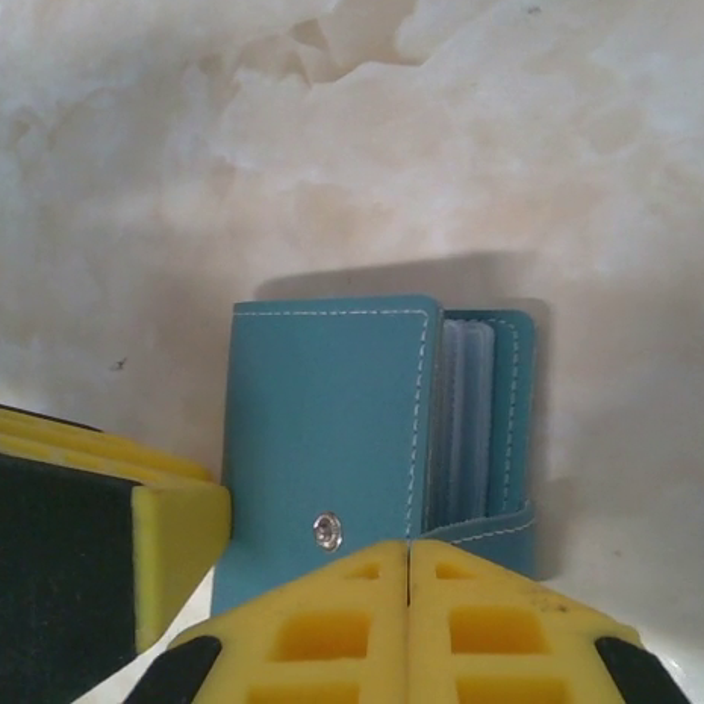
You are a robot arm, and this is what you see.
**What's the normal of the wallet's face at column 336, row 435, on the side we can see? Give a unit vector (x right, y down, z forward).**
x=-0.70, y=-0.06, z=-0.71

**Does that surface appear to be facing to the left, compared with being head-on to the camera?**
yes

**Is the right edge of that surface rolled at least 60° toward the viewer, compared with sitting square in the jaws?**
no

